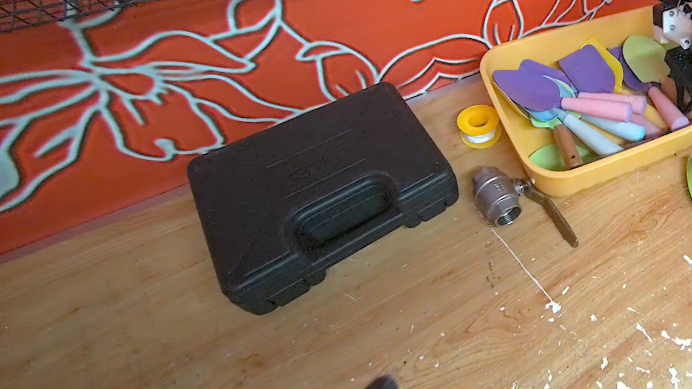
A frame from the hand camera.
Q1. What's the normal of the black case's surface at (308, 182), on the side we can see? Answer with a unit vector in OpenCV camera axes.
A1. x=-0.35, y=-0.57, z=-0.74

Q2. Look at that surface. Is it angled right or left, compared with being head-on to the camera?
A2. left

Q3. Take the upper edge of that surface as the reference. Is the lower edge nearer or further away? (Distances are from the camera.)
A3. nearer

